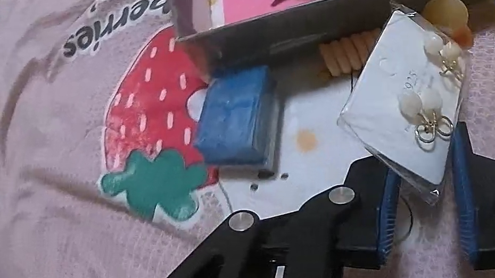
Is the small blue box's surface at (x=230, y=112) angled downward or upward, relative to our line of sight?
up
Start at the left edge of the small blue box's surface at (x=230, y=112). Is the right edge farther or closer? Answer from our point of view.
closer
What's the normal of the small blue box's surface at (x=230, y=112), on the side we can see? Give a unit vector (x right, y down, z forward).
[-0.37, -0.43, -0.82]
